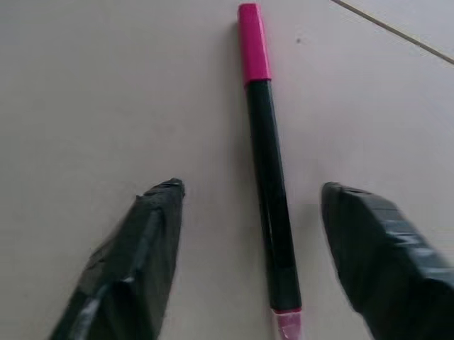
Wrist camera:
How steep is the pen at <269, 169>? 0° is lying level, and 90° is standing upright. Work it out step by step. Ends: lower <290, 339>; upper <247, 3>
Axis, upper to lower (right, down, forward): x=0.10, y=0.98, z=-0.17
Up: x=0.11, y=-0.18, z=-0.98
Result: 0°.
